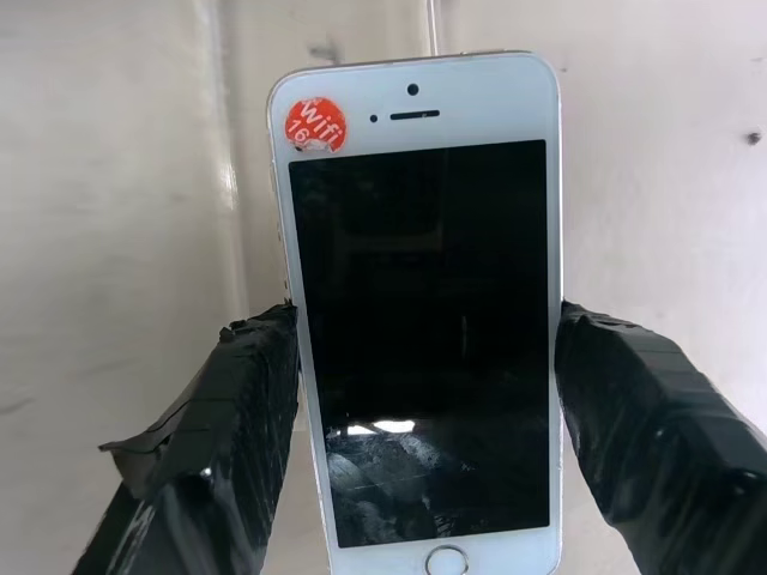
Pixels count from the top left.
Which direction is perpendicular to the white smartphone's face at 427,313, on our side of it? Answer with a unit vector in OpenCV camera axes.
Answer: (0.03, 0.14, -0.99)
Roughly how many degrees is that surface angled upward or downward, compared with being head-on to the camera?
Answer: Downward by 11°.
